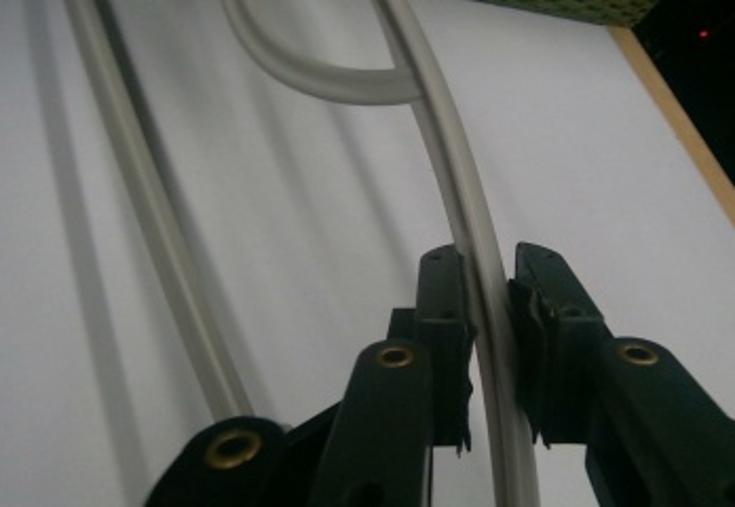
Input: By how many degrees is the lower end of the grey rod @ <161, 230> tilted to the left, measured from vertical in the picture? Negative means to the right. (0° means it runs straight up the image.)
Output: -21
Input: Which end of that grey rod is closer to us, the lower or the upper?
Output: The lower end.
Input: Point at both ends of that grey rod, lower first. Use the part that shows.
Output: <233, 421> and <74, 0>
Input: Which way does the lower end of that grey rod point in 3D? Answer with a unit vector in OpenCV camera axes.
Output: (0.41, 0.87, -0.27)
